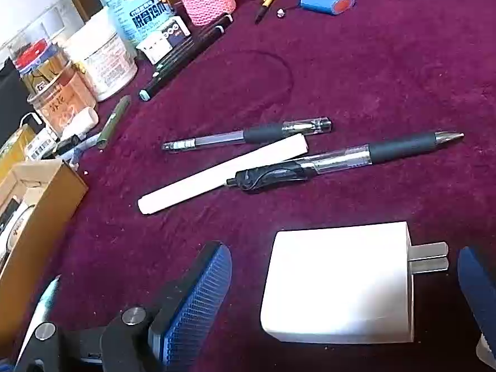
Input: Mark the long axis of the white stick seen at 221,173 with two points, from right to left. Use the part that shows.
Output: 305,138 and 139,209
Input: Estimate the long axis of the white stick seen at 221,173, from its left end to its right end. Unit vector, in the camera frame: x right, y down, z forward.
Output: [0.89, -0.36, -0.28]
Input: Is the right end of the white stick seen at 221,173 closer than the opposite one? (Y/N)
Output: Y
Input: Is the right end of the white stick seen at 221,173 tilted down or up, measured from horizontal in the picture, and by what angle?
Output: up by 23 degrees
